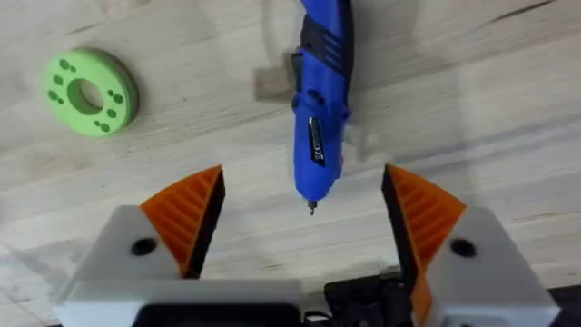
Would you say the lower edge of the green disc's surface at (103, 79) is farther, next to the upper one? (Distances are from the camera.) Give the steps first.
Normal (right, down, forward): (-0.09, 0.46, -0.88)
Result: Yes.

